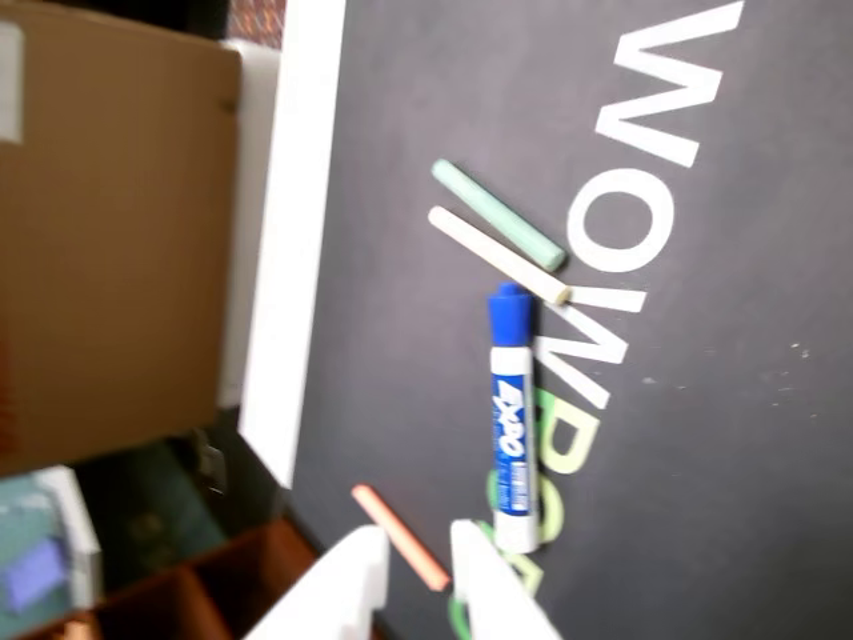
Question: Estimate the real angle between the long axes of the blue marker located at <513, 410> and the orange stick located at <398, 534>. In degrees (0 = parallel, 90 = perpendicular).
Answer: 63 degrees

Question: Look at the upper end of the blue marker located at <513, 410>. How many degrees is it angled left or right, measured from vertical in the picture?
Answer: 1 degree left

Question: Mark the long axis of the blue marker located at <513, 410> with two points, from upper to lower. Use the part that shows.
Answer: <510, 283> and <517, 552>

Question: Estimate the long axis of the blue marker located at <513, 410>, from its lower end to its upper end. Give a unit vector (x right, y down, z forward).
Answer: [-0.04, -1.00, -0.05]

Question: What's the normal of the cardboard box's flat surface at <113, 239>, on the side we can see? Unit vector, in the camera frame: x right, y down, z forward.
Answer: [0.68, 0.39, -0.62]

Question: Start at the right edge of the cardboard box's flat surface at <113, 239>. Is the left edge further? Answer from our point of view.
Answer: no

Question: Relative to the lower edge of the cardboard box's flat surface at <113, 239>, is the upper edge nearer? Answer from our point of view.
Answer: yes

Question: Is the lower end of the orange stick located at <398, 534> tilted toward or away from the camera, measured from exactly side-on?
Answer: toward

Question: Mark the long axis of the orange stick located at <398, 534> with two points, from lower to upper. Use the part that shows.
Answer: <444, 587> and <356, 485>

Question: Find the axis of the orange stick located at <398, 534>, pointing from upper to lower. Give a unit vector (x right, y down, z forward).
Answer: [0.67, 0.46, -0.59]

